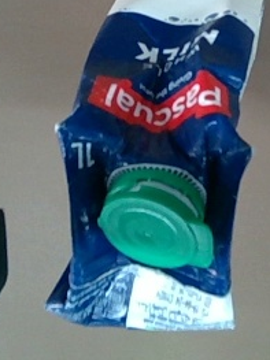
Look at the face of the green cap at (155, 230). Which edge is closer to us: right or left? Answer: right
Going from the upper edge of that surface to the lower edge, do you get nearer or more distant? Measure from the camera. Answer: more distant
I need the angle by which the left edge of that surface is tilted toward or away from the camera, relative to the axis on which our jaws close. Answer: 15° away
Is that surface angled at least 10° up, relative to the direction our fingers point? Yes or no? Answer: no
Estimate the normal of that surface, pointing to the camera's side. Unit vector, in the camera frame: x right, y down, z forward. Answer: x=-0.33, y=0.68, z=-0.65
